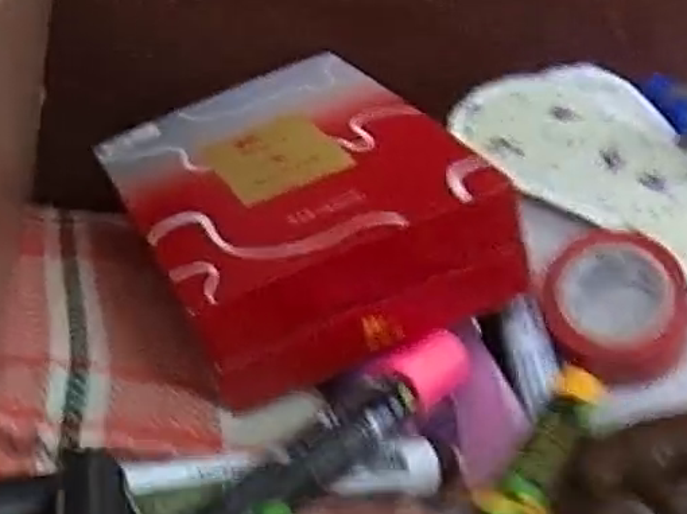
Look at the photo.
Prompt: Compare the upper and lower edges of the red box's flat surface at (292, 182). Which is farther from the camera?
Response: upper

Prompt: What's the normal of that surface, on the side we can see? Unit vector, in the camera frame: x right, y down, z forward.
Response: (-0.24, -0.81, -0.54)

